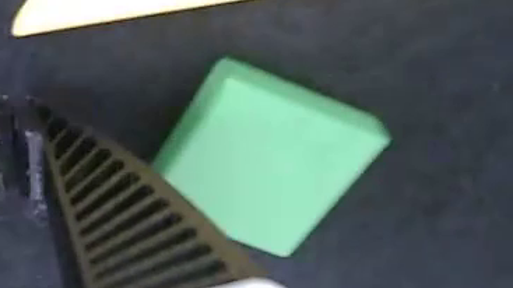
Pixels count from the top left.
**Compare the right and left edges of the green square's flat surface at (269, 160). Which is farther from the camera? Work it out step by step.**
Normal (right, down, forward): [0.20, 0.59, -0.78]
Result: Right.

